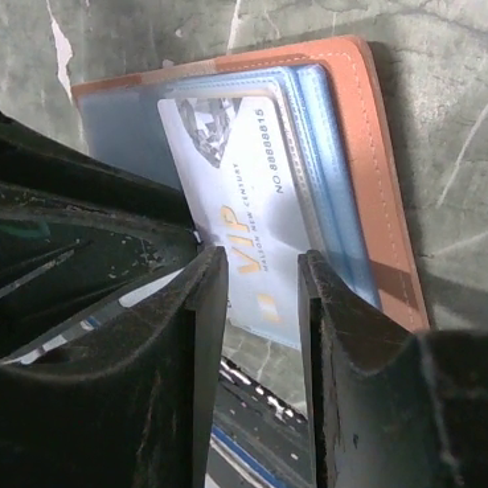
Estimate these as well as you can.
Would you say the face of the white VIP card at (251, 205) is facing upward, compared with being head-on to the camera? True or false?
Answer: false
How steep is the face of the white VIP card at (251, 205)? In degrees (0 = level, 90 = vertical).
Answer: 5°
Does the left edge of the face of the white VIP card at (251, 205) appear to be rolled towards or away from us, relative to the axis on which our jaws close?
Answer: away from us
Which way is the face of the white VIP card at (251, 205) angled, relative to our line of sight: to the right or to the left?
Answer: to the left
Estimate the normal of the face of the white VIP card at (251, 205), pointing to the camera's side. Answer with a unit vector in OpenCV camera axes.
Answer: x=-0.67, y=0.51, z=-0.54
